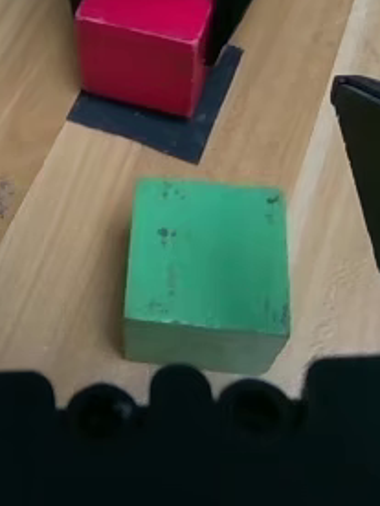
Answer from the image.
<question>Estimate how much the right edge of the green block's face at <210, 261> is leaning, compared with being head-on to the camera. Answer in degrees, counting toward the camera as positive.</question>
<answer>-7</answer>
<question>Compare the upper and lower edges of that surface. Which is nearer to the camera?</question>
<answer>Lower.</answer>
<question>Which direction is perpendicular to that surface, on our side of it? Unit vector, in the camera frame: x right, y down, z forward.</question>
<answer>(0.09, -0.35, -0.93)</answer>
